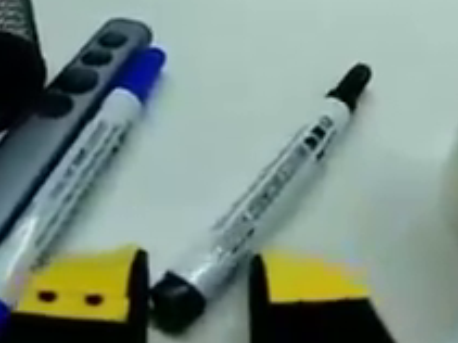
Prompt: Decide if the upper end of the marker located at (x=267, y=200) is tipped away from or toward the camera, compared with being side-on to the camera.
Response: Away

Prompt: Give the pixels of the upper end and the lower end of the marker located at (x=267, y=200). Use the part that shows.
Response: (x=369, y=68) and (x=154, y=322)

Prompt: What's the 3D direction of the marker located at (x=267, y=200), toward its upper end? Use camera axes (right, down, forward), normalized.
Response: [0.59, -0.61, 0.54]

